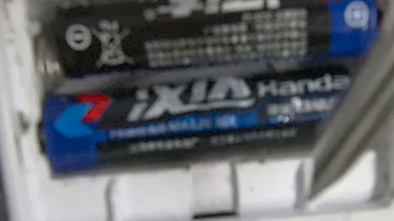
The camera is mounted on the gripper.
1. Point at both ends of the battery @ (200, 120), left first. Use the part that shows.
(42, 141) and (352, 99)
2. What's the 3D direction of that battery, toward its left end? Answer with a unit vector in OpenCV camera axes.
(-0.99, 0.13, -0.01)
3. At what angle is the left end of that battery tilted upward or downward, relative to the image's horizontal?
down by 8°
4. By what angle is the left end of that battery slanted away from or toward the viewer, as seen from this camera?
toward by 1°
